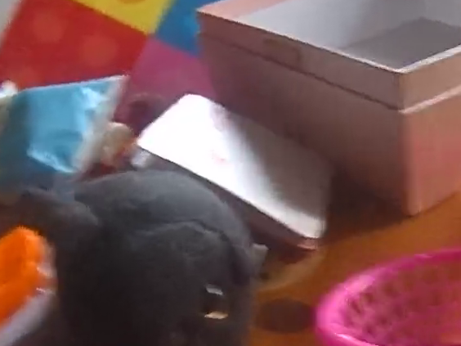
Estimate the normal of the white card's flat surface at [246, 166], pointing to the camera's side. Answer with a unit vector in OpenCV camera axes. (0.42, -0.79, -0.46)
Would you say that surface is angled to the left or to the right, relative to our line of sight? to the right
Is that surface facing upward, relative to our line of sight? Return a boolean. true
